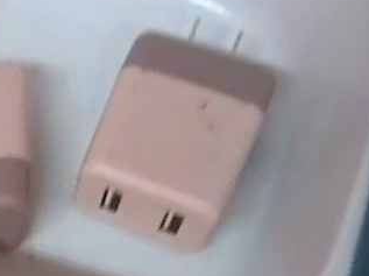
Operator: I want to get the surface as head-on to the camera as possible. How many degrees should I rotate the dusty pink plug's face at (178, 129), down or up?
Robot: Turn it down by 31°.
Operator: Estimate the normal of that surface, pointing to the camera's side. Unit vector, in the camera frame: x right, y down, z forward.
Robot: x=0.22, y=-0.49, z=-0.84
